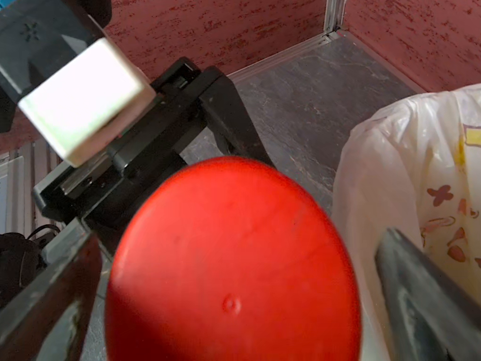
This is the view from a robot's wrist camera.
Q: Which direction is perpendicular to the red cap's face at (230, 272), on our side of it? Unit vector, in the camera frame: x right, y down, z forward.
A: (0.01, -0.07, -1.00)
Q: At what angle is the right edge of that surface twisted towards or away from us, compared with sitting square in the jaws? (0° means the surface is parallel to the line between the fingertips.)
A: 0 degrees
